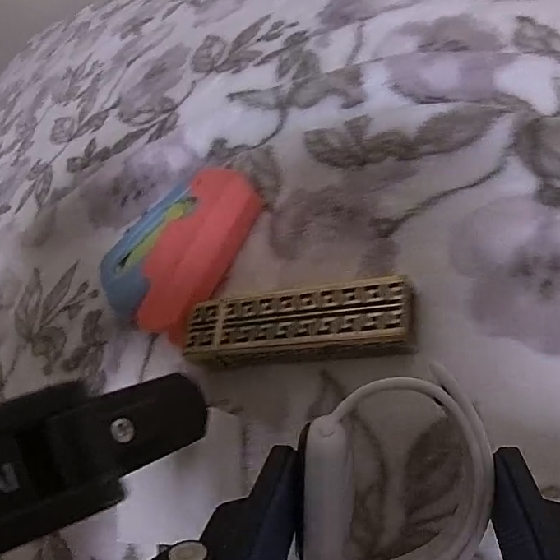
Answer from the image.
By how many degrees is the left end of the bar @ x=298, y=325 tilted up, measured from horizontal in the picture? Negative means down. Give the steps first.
Ends: left x=179, y=339; right x=417, y=312
Result: -6
